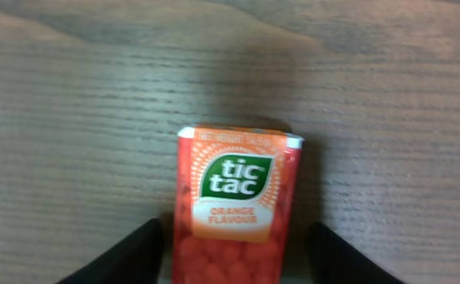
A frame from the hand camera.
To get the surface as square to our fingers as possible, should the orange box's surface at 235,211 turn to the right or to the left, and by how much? turn it 3° left
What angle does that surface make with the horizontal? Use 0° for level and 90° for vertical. 1°
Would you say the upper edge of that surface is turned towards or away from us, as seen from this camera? towards
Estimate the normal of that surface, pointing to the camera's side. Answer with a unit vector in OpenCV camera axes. [-0.03, 0.13, -0.99]
